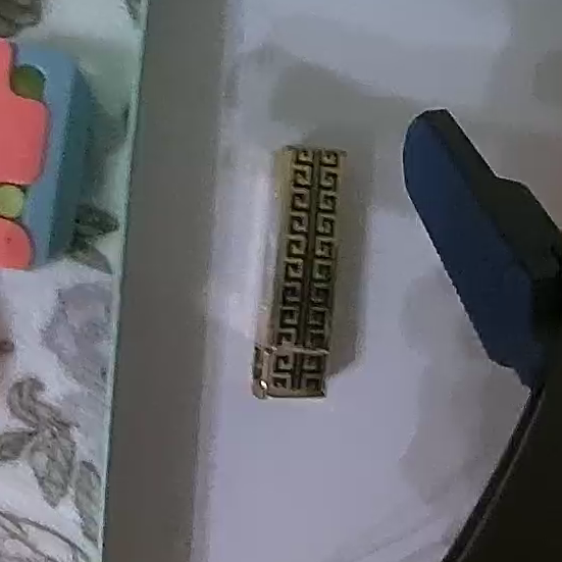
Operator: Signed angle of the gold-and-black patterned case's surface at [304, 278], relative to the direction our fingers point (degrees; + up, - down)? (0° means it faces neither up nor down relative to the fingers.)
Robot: 43
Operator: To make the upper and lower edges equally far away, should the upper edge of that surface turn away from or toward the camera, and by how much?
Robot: turn it 2° away from the camera
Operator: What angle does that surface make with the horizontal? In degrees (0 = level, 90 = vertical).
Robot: 1°
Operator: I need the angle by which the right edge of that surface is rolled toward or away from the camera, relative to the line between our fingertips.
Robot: 7° away
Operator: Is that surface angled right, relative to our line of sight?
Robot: yes
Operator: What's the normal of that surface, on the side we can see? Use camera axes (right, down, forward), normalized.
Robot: x=0.28, y=0.04, z=-0.96
